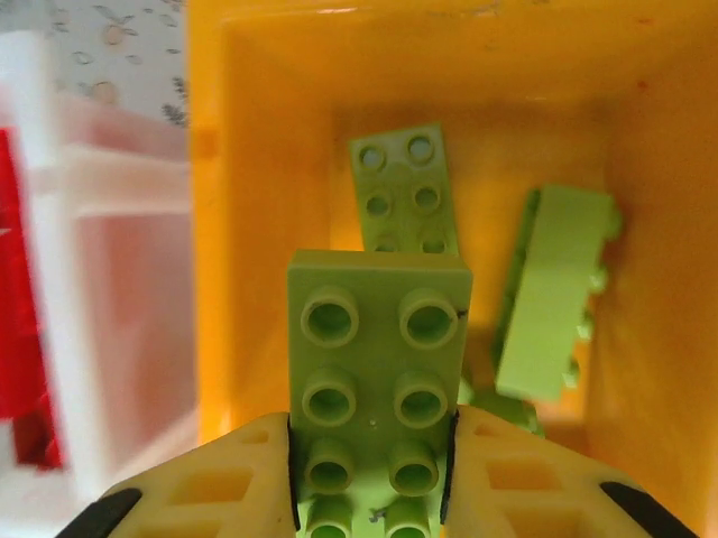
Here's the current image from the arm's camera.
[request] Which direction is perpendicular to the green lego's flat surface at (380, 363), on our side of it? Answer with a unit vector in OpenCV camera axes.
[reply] [-0.01, 0.25, -0.97]
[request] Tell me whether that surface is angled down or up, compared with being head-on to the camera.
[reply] down
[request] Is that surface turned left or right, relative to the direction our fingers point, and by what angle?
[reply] 0 degrees
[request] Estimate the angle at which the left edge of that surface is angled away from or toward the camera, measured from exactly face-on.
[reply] 2 degrees toward the camera
